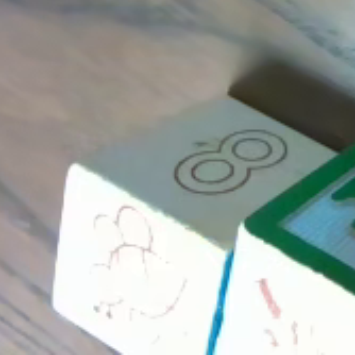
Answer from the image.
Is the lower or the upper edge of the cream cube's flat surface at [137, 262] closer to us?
Upper
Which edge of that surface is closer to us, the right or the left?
Right
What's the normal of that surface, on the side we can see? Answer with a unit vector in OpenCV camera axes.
x=-0.72, y=0.37, z=-0.59
